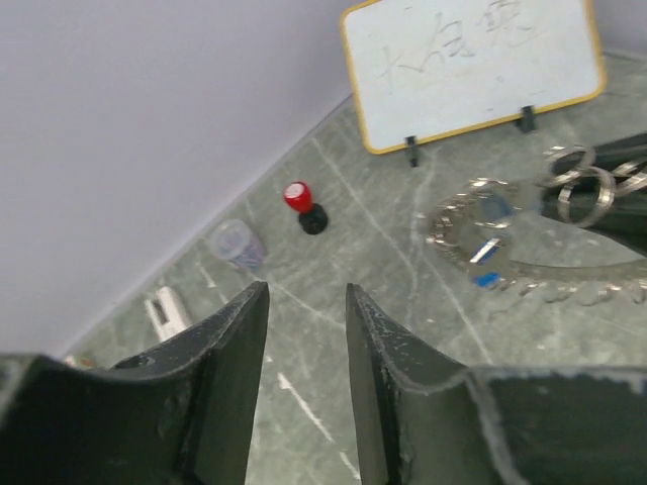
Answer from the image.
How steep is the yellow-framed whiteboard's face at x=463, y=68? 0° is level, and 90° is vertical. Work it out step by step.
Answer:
Normal (right, down, forward): x=-0.28, y=0.04, z=-0.96
Up: x=-0.35, y=-0.52, z=-0.78
Result: 34 deg
